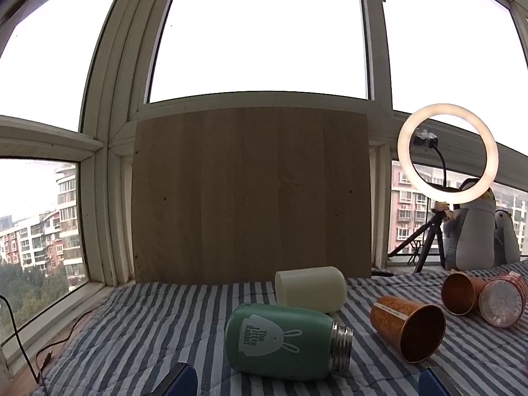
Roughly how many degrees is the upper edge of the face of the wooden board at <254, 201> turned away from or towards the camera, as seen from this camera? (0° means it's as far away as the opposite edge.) 6 degrees away.
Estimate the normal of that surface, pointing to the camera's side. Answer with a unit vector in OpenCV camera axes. (0.02, -0.13, -0.99)
